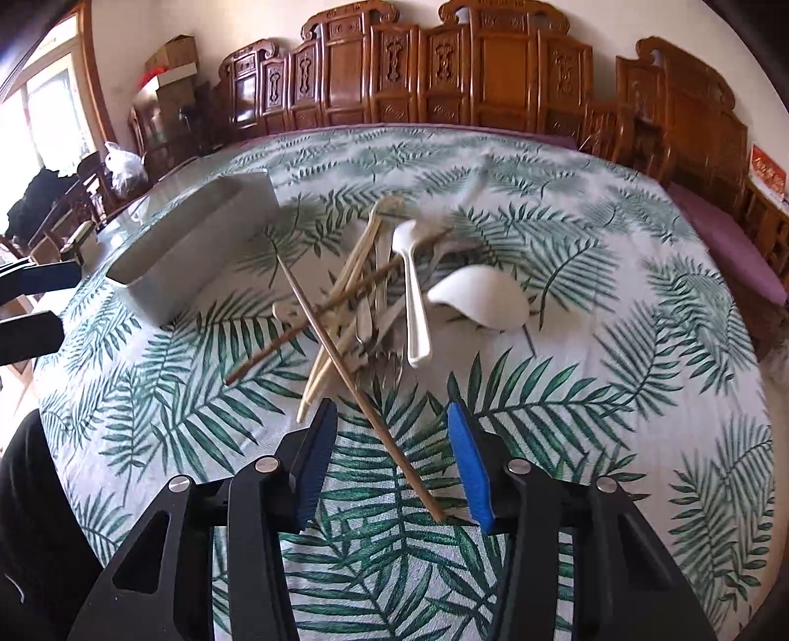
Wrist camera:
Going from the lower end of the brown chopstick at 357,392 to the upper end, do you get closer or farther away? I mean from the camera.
farther away
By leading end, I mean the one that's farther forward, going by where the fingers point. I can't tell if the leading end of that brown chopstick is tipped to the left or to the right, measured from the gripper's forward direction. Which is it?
left
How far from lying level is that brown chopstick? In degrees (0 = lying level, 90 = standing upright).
2 degrees
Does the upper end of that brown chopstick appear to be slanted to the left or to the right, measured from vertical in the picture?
left
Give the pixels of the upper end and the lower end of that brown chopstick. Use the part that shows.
279,257 and 444,521
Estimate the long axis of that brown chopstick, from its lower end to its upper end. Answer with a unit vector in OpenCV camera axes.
x=-0.53, y=-0.63, z=0.58
